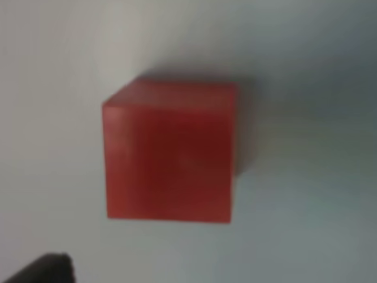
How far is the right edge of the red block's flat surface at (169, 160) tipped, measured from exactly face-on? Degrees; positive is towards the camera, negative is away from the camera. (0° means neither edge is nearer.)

10

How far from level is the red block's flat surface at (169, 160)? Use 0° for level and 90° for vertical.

4 degrees

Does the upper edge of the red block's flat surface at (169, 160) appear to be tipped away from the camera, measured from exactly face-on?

no

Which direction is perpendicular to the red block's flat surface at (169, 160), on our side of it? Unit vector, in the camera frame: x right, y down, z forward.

[-0.13, 0.24, -0.96]

